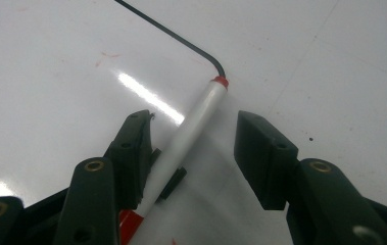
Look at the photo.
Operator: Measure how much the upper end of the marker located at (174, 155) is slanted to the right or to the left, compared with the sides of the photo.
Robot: right by 32°
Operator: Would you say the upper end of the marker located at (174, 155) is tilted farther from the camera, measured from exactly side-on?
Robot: yes
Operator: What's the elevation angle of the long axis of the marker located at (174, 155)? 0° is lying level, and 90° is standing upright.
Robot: 2°
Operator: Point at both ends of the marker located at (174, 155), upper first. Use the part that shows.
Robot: (222, 76) and (119, 243)
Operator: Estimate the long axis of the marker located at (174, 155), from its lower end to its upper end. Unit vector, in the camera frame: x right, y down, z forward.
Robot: [0.47, -0.75, 0.46]
